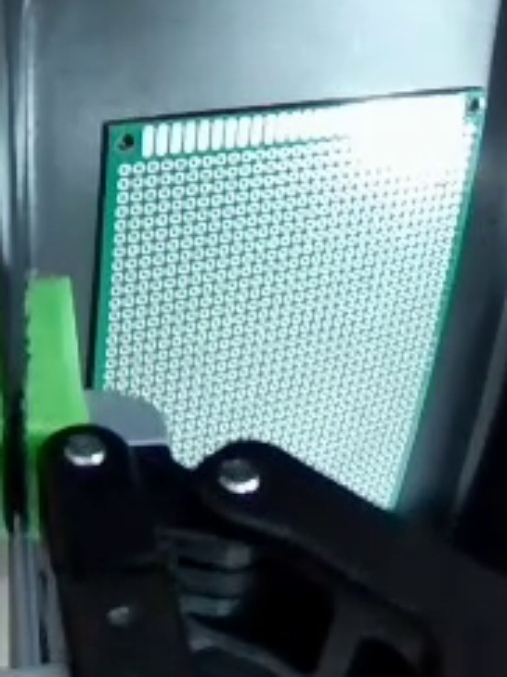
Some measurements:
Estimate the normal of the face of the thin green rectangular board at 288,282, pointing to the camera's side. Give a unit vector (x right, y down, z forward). [0.41, 0.52, -0.75]
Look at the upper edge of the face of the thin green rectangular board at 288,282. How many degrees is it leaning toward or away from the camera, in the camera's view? 32° toward
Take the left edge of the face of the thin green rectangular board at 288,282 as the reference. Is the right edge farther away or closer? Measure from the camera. farther away
